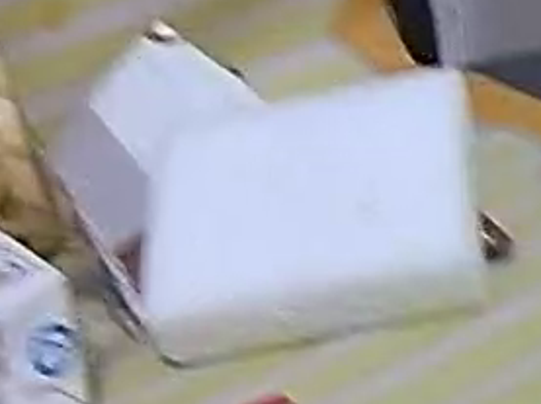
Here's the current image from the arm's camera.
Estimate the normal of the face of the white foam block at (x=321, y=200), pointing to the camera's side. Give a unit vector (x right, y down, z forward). (-0.30, -0.49, -0.82)
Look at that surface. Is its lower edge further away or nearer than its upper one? nearer
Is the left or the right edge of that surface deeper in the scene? left
